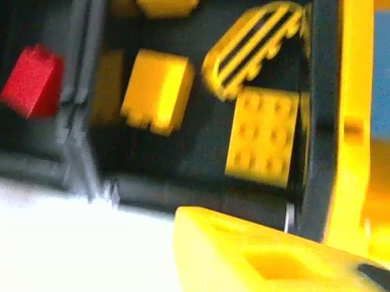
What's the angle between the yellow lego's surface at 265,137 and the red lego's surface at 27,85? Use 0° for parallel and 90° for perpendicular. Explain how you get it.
Normal (right, down, forward): (-0.17, -0.07, -0.98)
Other normal: (-0.16, -0.05, -0.99)
Result: 1°.

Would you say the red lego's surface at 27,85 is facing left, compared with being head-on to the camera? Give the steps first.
Normal (right, down, forward): (-0.16, -0.05, -0.99)
Result: Yes.

